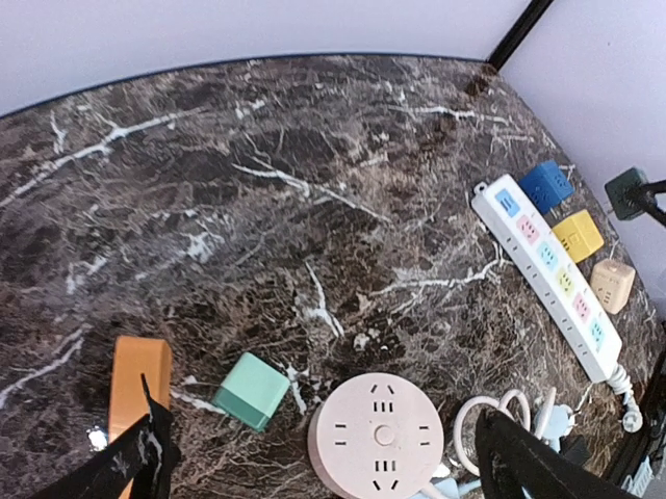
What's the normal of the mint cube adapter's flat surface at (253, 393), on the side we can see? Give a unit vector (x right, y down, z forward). x=0.34, y=-0.48, z=-0.81
